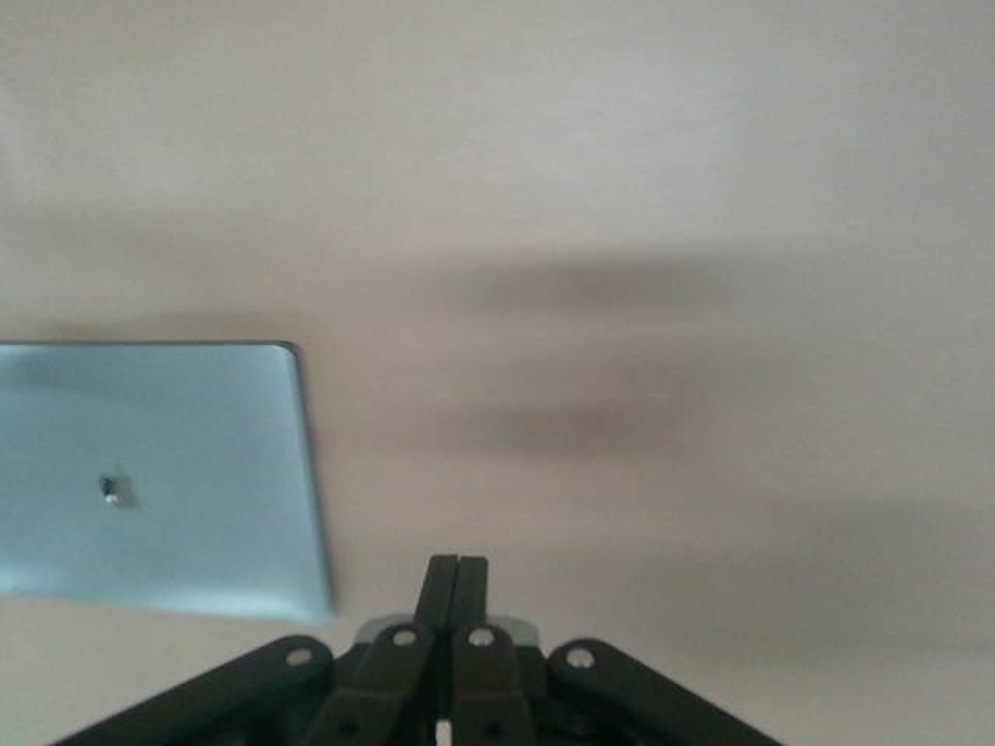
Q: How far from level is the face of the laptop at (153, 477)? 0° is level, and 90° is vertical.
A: 1 degree.
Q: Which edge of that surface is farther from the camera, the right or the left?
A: Left.
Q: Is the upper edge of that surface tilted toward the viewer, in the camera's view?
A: Yep.
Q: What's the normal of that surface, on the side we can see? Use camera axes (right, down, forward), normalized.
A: [-0.18, 0.29, -0.94]
